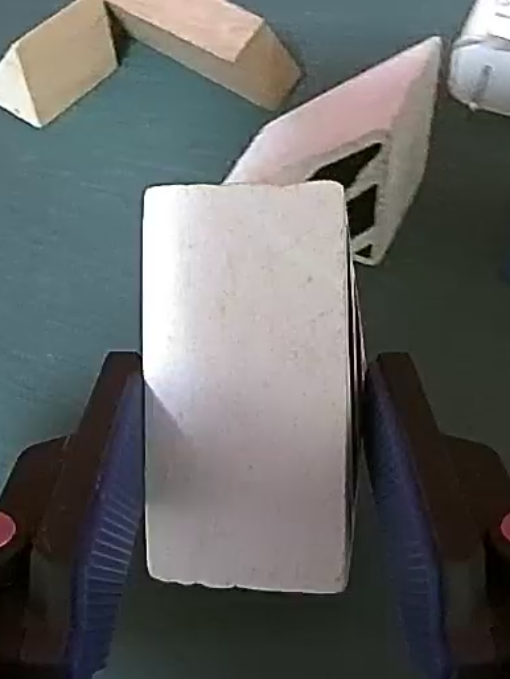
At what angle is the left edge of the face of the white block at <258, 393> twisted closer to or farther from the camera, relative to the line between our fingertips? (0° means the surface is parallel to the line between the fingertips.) 11 degrees farther
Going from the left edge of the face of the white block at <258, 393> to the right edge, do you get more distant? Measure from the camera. No
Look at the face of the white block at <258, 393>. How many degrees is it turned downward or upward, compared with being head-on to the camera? 7 degrees down
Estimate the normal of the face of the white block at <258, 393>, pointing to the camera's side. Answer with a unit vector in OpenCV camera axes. [-0.18, 0.05, -0.98]
